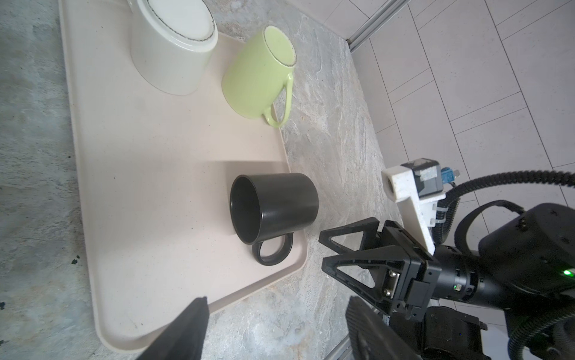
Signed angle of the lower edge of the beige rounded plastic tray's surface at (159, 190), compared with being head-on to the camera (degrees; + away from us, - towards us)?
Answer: -15
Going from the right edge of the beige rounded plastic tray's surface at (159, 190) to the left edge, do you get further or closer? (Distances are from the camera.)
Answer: closer
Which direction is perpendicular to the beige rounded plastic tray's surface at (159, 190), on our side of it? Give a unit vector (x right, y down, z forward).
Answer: (0.64, -0.29, -0.71)
